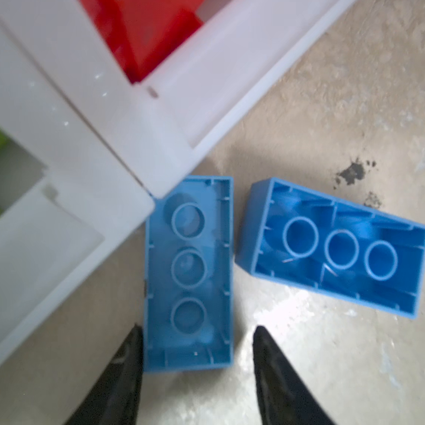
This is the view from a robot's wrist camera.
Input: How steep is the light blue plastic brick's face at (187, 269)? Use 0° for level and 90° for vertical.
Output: 0°
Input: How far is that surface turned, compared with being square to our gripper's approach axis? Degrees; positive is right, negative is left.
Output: 9
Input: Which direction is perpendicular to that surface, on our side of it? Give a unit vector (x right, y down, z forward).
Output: x=0.20, y=0.01, z=-0.98
